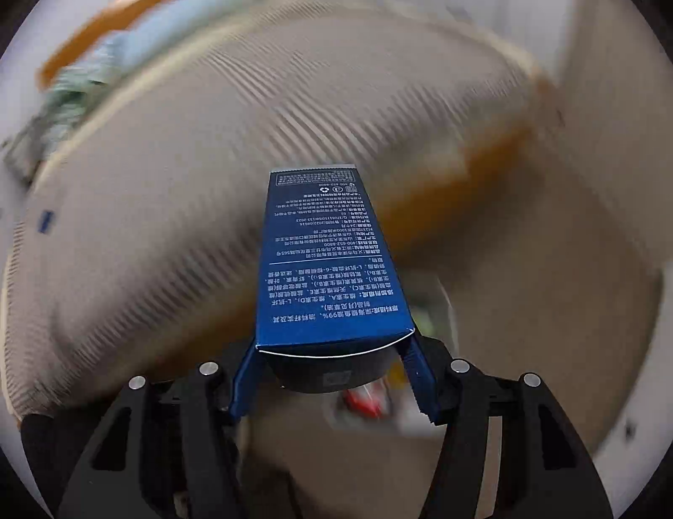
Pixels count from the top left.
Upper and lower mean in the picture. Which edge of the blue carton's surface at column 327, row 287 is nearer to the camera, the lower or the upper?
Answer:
The lower edge
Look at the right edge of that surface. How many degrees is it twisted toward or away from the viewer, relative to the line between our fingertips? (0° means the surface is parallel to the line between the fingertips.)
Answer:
Toward the viewer by 2°
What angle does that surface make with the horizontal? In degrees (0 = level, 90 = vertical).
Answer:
18°
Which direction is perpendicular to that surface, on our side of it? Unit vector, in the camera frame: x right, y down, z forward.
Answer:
(-0.02, -0.65, -0.76)
